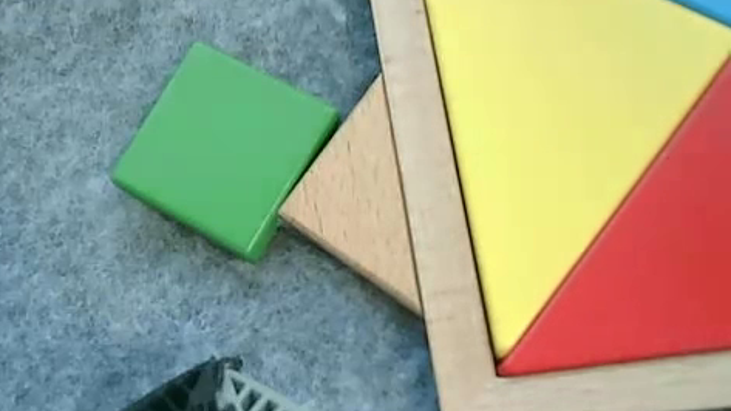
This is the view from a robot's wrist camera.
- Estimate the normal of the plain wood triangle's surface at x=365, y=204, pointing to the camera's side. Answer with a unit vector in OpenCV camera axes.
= x=-0.04, y=-0.26, z=-0.96
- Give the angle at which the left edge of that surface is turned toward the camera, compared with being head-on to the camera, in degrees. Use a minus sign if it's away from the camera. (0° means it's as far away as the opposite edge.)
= -2
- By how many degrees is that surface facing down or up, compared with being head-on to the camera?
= Up by 15°.
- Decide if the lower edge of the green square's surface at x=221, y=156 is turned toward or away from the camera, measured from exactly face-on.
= Toward.
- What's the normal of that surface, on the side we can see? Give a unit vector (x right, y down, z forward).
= x=-0.05, y=-0.26, z=-0.96
